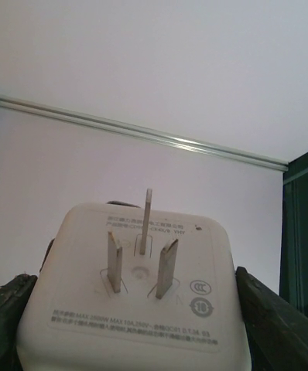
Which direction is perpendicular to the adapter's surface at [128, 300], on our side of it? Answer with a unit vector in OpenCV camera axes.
[0.10, -0.80, -0.59]

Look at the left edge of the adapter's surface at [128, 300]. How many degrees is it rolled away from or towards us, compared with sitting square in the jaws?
3° towards

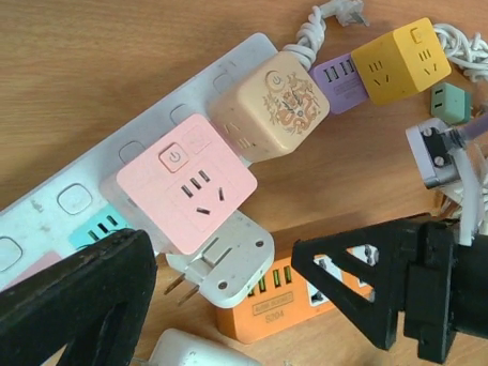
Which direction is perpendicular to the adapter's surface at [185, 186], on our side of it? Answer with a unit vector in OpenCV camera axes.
[0.40, -0.09, -0.91]

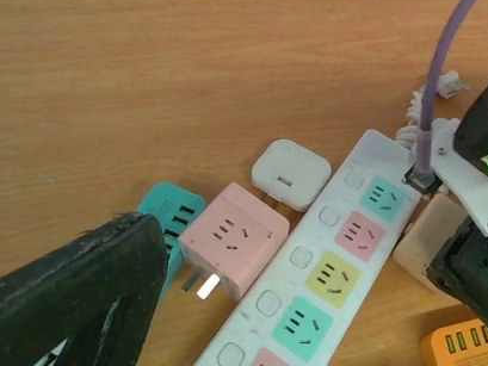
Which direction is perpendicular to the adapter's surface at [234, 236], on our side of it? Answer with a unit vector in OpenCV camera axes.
[-0.05, -0.44, -0.89]

